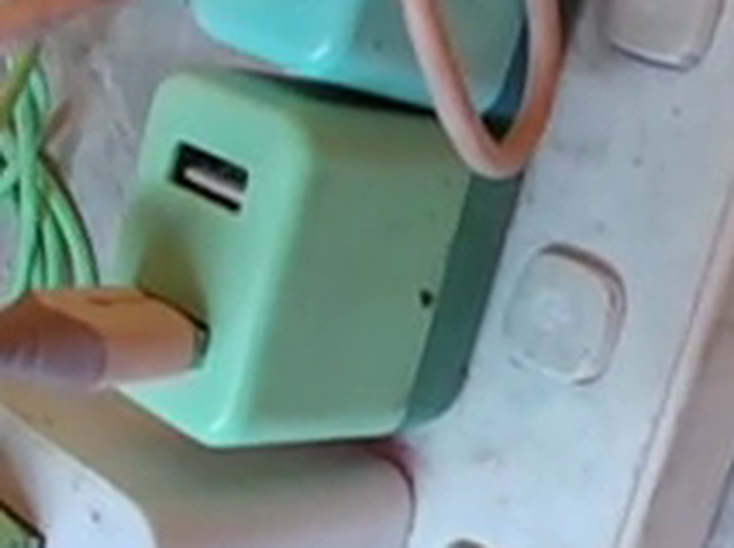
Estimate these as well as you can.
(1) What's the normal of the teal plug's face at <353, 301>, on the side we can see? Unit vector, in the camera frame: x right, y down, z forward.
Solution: x=0.72, y=0.37, z=-0.58
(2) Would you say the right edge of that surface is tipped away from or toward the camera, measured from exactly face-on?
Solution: Away.
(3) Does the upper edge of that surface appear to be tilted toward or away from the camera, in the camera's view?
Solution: Toward.
